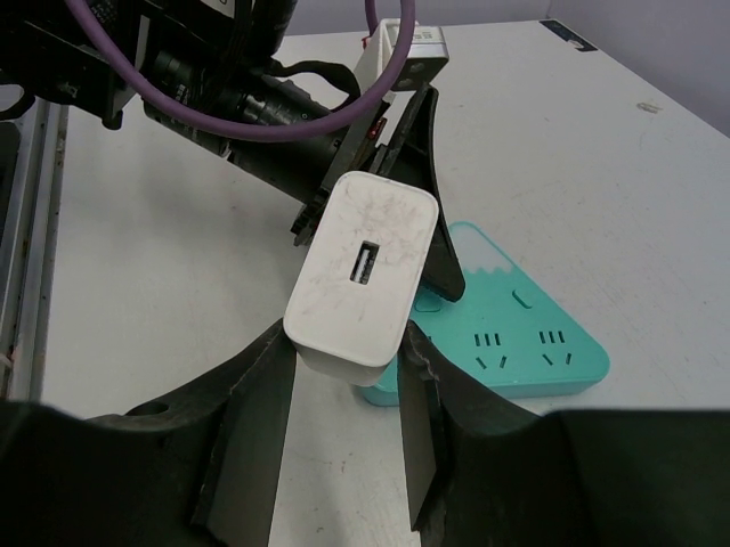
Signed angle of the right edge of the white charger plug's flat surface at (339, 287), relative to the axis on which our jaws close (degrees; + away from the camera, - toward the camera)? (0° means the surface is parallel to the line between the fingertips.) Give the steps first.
Normal (right, down, forward): x=0.03, y=-0.31, z=-0.95
Line between the fingertips: x=1.00, y=0.01, z=0.00
Result: 1

